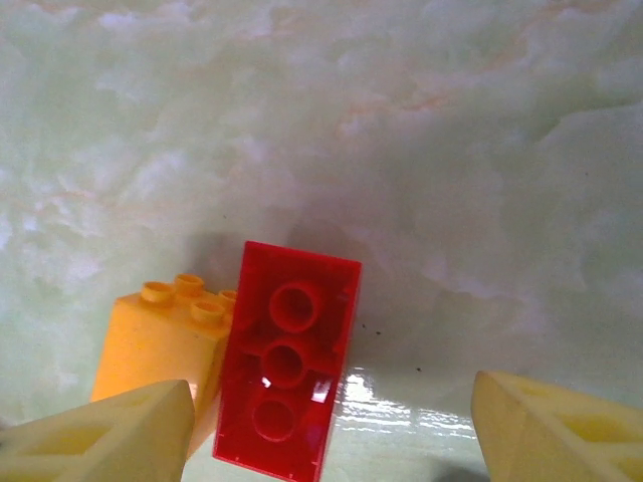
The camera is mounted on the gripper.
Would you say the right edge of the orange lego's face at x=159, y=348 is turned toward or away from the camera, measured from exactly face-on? Toward
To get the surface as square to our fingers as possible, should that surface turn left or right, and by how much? Turn it 10° right
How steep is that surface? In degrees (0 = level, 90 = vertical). 2°
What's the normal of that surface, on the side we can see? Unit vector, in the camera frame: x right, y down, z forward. [-0.18, 0.05, -0.98]
